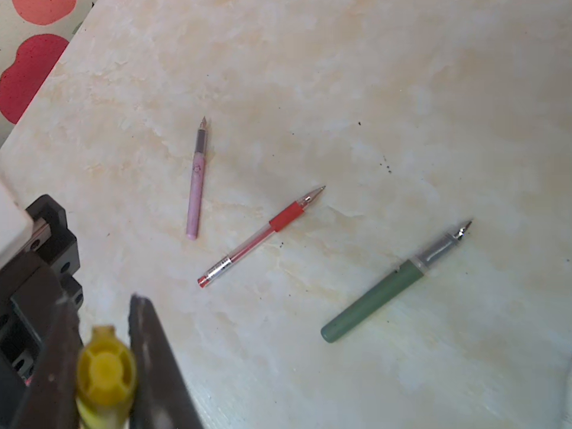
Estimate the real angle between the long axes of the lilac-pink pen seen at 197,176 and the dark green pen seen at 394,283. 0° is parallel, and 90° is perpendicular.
47 degrees

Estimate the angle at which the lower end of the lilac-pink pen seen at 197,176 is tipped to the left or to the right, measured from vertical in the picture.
6 degrees to the left

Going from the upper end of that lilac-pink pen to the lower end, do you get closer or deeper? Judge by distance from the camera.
closer

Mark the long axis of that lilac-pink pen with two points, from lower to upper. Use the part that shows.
191,239 and 203,117

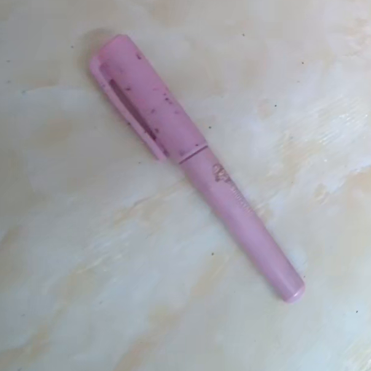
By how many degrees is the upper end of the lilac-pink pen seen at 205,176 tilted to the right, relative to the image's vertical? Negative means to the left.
-39

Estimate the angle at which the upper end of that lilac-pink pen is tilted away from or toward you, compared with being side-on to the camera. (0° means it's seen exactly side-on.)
3 degrees toward me

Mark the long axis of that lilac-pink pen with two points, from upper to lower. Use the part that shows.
99,43 and 300,296

